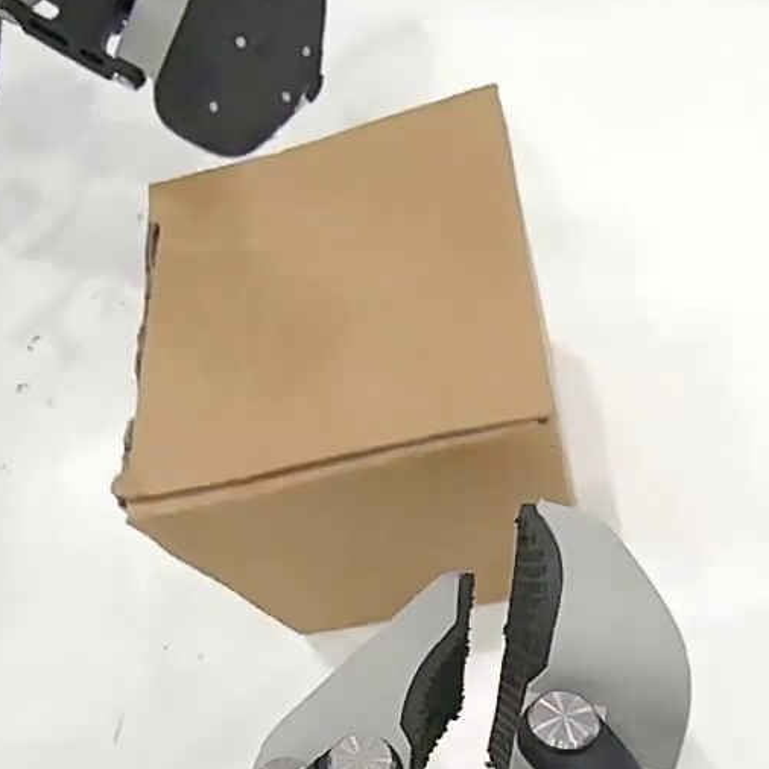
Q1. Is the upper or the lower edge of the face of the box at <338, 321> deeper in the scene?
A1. Upper.

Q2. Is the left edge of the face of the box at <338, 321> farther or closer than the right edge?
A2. Farther.

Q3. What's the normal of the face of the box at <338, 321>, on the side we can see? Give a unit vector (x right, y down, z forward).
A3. [-0.32, -0.55, -0.77]

